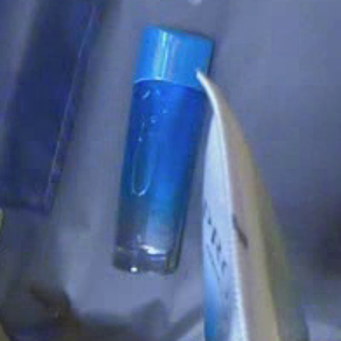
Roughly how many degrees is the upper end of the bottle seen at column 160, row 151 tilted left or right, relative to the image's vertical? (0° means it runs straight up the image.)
right by 8°
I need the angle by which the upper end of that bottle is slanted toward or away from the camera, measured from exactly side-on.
away by 2°
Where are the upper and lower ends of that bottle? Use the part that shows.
column 178, row 28 and column 146, row 273
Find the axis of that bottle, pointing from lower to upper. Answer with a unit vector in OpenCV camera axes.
[0.11, -0.99, 0.00]
